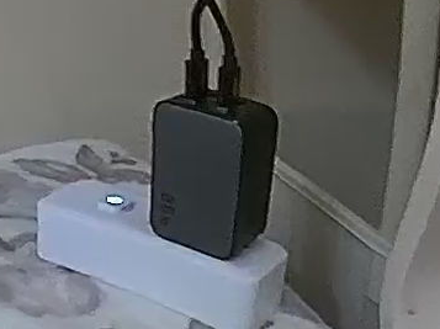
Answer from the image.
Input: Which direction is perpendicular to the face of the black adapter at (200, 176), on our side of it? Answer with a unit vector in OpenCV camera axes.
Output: [-0.36, 0.30, -0.88]
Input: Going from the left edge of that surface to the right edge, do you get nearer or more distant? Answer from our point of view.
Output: Nearer.
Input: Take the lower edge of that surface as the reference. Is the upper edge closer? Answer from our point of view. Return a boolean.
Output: True
